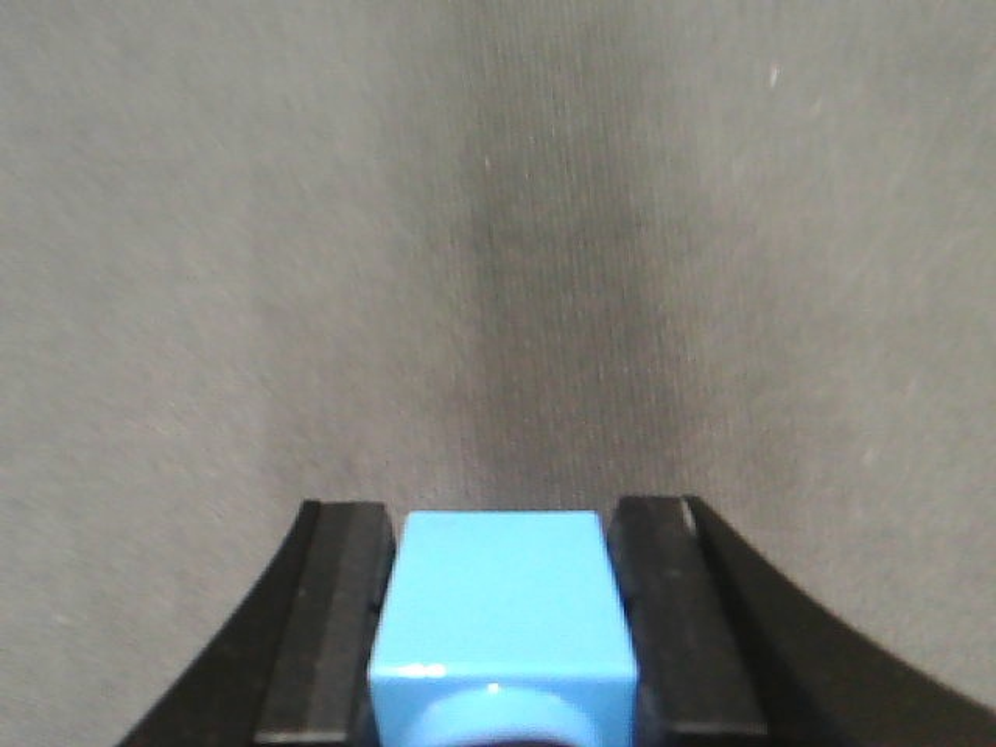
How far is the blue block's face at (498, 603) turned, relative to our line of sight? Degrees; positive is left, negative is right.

-3

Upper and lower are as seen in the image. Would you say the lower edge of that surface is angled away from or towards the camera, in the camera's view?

towards the camera

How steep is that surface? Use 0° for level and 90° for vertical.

64 degrees

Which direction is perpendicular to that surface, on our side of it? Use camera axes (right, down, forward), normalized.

(0.03, -0.92, -0.39)

